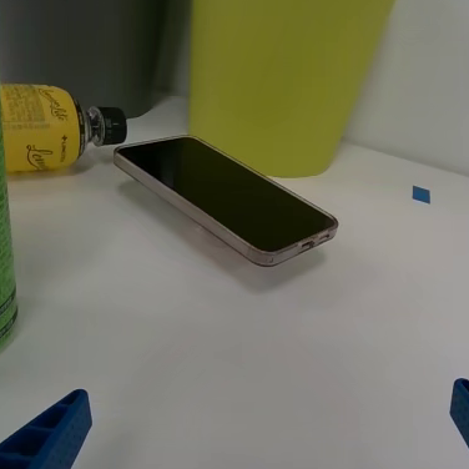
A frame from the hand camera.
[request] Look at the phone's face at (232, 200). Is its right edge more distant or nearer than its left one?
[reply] More distant
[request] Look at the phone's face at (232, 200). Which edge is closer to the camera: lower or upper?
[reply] Lower
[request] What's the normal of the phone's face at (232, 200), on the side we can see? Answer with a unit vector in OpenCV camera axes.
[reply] x=0.16, y=-0.84, z=-0.52
